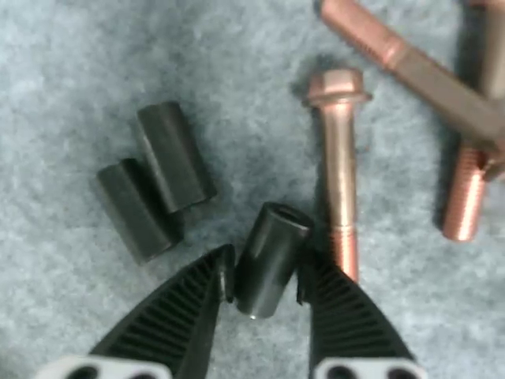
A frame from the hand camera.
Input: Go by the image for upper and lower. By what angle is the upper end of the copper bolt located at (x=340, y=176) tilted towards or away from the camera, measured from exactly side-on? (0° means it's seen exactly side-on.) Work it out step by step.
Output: Ends: upper (x=336, y=69); lower (x=345, y=281)
Axis, lower to upper (right, down, forward): x=-0.10, y=-0.97, z=-0.22
Result: Towards by 13°.
